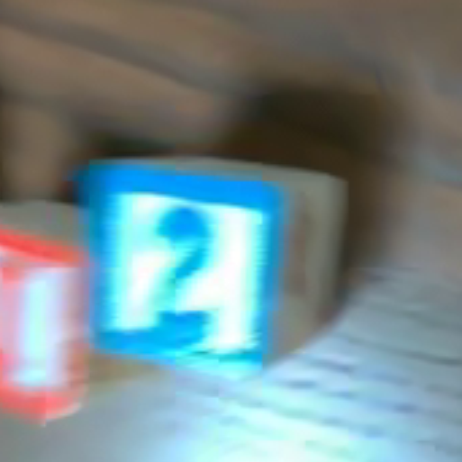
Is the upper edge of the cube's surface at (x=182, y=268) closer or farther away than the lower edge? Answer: closer
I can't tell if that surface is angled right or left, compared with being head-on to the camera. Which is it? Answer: left
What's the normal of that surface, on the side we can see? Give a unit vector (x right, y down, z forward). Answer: x=-0.40, y=0.09, z=-0.91
